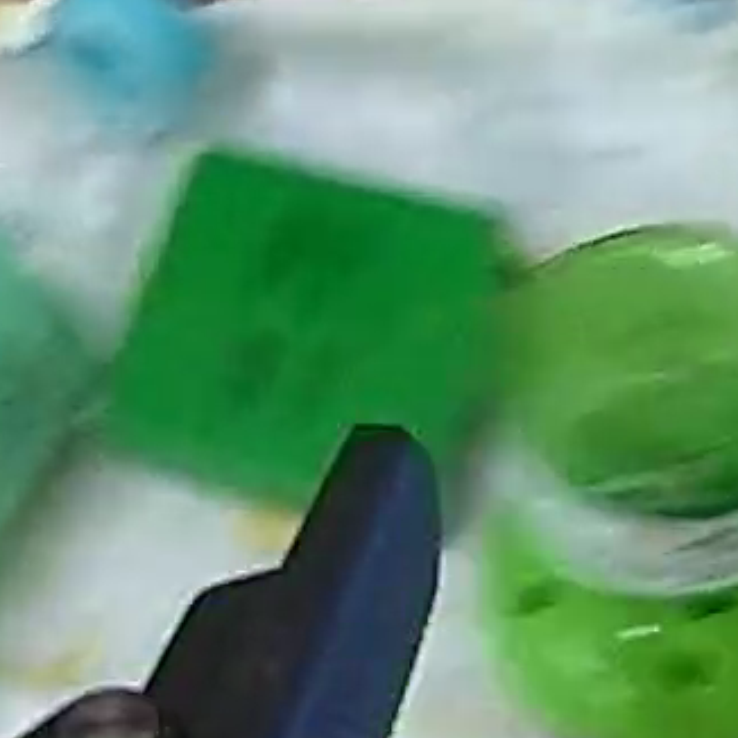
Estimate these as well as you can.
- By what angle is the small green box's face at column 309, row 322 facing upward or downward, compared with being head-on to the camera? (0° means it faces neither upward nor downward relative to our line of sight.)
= 25 deg up
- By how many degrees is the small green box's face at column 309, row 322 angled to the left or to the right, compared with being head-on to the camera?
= 4 deg left
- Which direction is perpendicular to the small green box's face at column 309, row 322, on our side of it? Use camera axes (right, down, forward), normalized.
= x=-0.03, y=-0.39, z=-0.92
